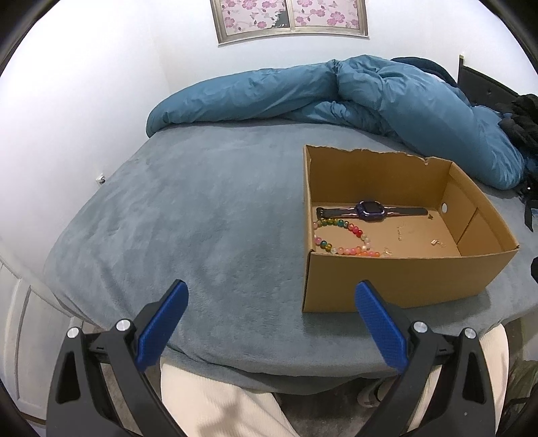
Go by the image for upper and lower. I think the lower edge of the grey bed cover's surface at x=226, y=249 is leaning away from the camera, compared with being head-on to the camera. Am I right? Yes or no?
No
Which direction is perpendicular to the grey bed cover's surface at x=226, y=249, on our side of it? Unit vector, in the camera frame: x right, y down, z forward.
x=-0.04, y=-0.73, z=-0.68
